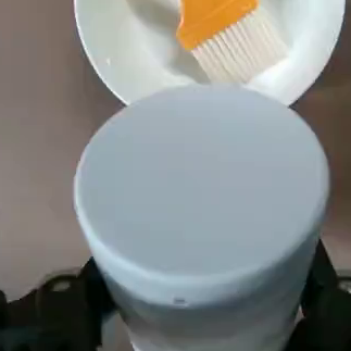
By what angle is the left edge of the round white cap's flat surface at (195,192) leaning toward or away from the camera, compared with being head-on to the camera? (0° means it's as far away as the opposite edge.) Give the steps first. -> Normal (right, down, forward): x=-0.10, y=-0.56, z=-0.83
Result: 4 degrees away
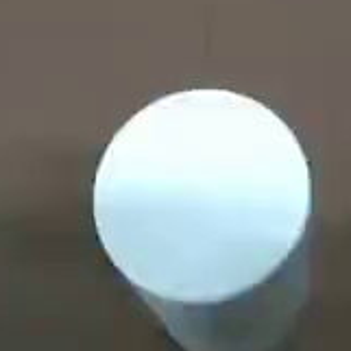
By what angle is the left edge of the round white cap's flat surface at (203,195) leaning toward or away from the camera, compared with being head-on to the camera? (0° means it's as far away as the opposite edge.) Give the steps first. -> Normal (right, down, forward): x=-0.13, y=-0.31, z=-0.94
Result: 6 degrees away
